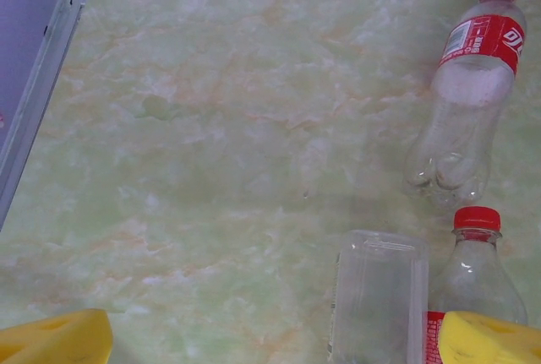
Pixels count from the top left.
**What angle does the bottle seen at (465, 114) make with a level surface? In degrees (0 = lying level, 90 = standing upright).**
4 degrees.

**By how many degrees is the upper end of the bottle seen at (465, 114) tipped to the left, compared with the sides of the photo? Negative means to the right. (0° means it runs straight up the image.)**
-18

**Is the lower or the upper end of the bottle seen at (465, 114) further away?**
The upper end.

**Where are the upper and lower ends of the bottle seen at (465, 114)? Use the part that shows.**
(502, 0) and (435, 207)

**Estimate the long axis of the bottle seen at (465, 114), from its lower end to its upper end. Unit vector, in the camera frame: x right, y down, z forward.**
(0.40, -0.87, 0.28)

